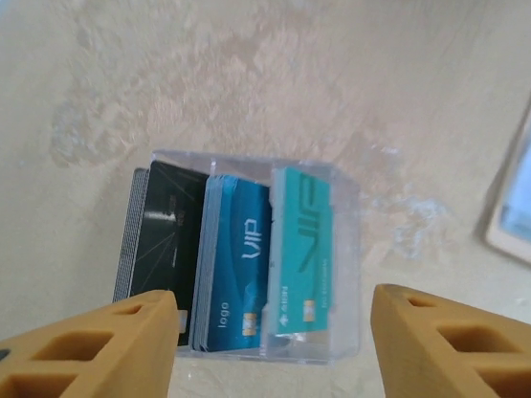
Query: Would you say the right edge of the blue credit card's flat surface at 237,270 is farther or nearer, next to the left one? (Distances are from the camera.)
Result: Farther.
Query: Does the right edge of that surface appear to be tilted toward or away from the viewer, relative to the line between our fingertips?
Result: Away.
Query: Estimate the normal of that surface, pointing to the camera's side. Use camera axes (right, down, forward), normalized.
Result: x=0.65, y=-0.12, z=-0.75
